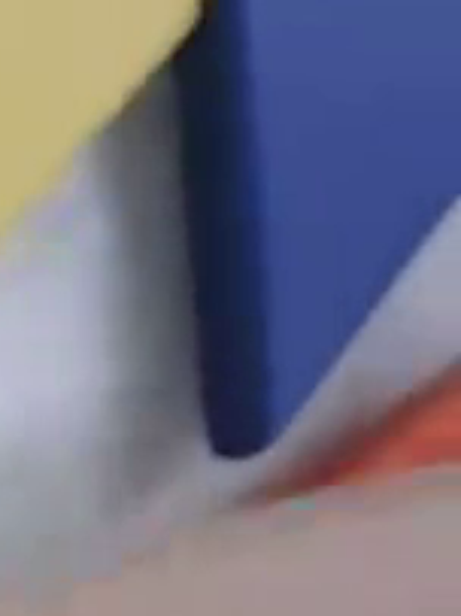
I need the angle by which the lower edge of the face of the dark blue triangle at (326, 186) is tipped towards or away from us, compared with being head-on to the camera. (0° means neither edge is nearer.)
away from us by 2°

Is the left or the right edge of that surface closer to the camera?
the left edge

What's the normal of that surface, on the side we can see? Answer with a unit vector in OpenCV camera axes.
[0.50, 0.09, -0.86]

